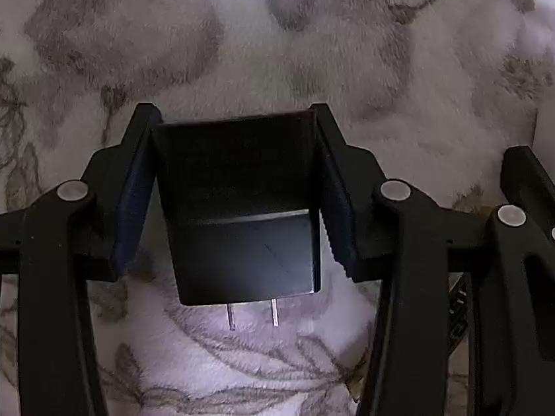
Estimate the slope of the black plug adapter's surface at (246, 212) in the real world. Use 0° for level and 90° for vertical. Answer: 9 deg.
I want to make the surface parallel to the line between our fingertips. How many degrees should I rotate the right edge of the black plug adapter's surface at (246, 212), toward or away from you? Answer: Turn it away from me by 3 deg.
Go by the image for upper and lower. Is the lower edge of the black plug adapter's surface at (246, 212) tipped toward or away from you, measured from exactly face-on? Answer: Away from me.
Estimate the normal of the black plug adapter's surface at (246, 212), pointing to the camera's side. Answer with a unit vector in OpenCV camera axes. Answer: [0.09, 0.34, -0.94]
